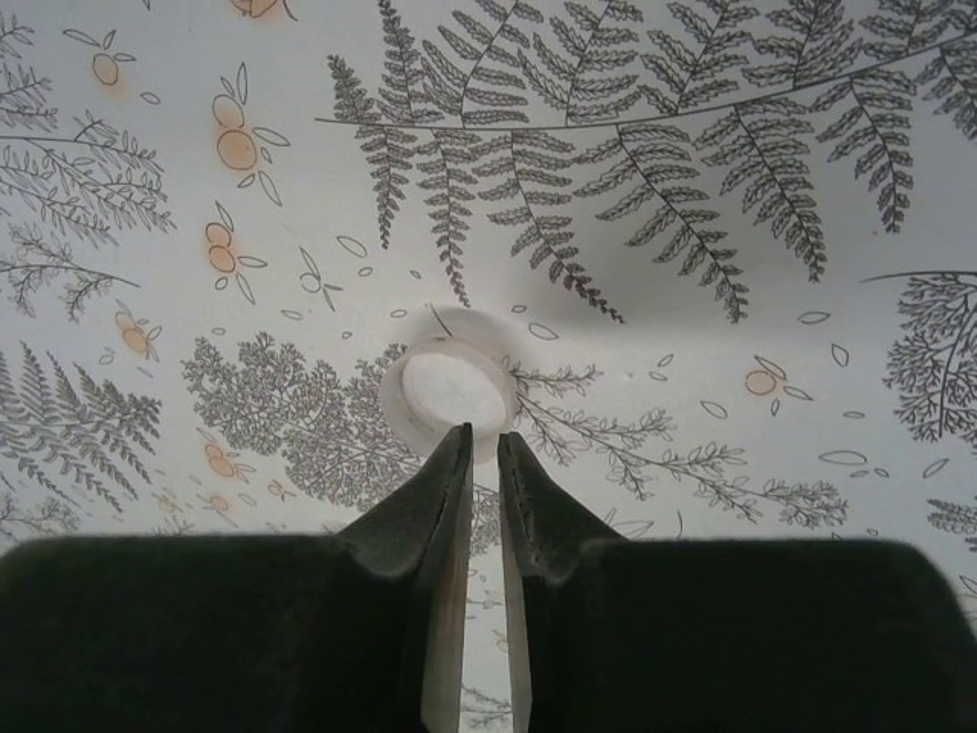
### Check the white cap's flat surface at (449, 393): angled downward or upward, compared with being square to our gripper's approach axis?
Upward.

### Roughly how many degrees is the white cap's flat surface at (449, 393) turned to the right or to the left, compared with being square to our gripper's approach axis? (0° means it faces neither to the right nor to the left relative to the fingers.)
To the left by 18°.

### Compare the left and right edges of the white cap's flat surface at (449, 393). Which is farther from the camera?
The left edge.

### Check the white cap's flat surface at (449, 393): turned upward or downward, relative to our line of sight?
Downward.

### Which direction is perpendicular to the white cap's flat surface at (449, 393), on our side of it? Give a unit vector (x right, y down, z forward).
[-0.30, 0.50, -0.81]

